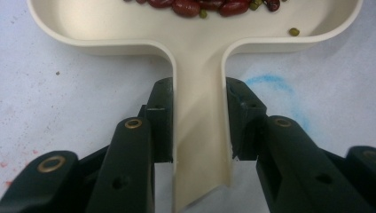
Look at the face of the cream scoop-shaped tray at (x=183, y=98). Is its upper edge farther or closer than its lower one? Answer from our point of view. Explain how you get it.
Normal (right, down, forward): [0.00, -0.21, -0.98]
Result: farther

